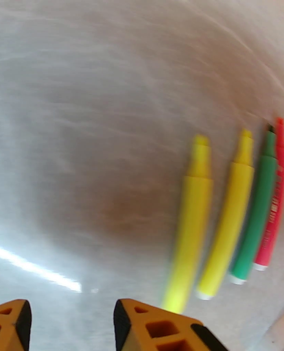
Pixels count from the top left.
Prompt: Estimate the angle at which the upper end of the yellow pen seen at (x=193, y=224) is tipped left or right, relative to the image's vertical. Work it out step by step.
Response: Ends: upper (x=200, y=134); lower (x=172, y=312)
Result: 9 degrees right

